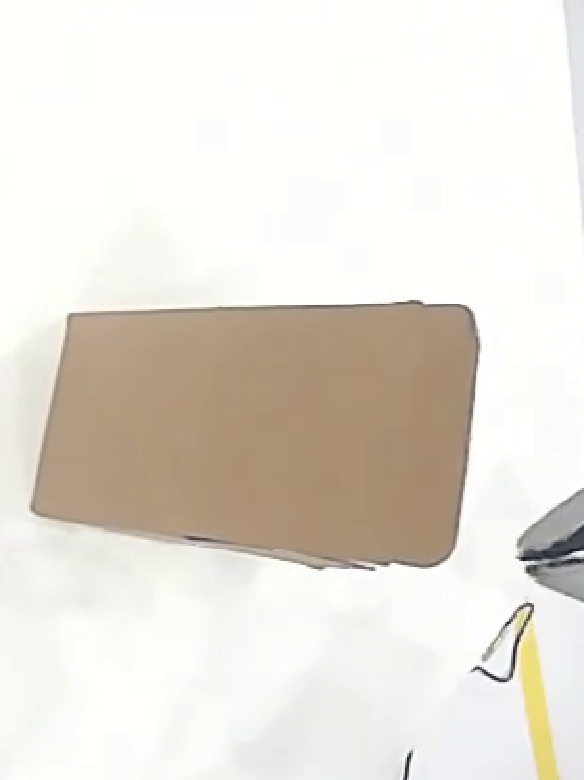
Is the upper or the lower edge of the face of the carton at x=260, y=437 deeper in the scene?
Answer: Upper.
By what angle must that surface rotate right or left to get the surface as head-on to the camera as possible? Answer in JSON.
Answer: {"turn": "right", "degrees": 37}
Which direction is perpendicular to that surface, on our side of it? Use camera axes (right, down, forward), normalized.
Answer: [-0.57, -0.23, -0.79]
